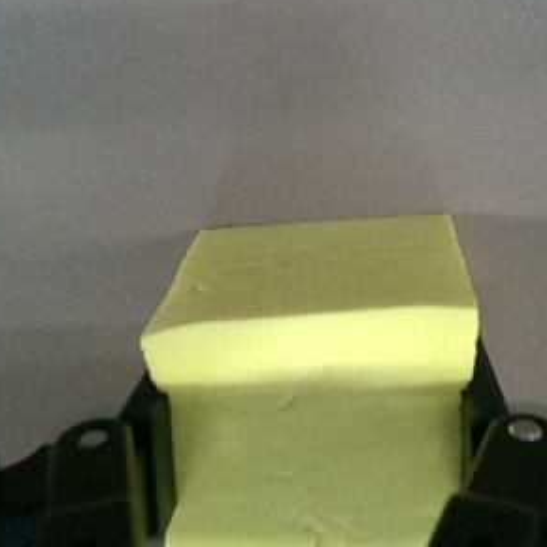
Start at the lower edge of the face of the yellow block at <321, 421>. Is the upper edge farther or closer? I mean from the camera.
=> Closer
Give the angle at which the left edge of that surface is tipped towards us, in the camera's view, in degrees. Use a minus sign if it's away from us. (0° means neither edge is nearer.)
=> -2
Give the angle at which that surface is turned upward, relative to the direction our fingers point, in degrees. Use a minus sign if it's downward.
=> 10
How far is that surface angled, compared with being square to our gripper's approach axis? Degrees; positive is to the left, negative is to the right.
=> -1
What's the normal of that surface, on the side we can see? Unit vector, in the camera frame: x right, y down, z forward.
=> (-0.11, 0.18, -0.98)
